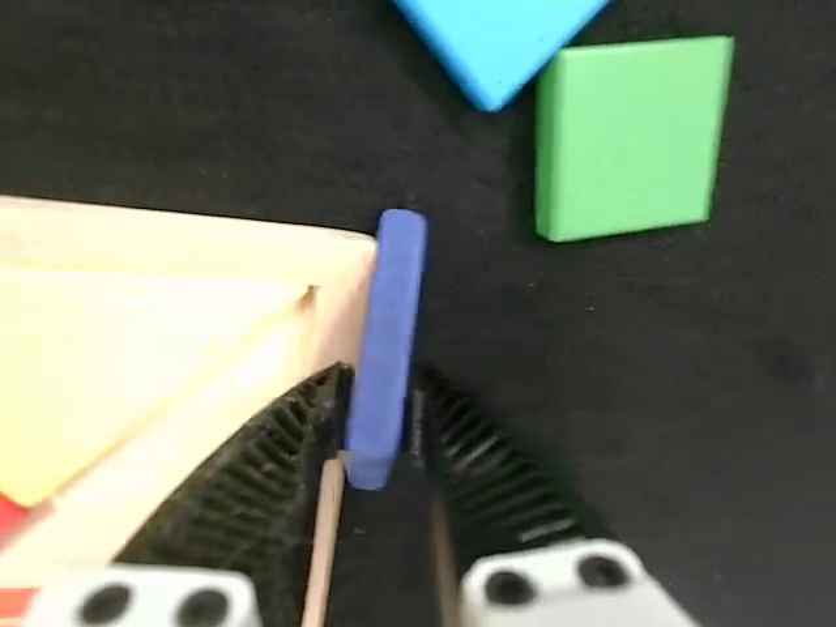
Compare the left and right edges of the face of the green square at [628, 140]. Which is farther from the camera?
Right
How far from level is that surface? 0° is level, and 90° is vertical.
3 degrees
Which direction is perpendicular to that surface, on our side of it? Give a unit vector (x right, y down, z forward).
[0.21, 0.36, -0.91]
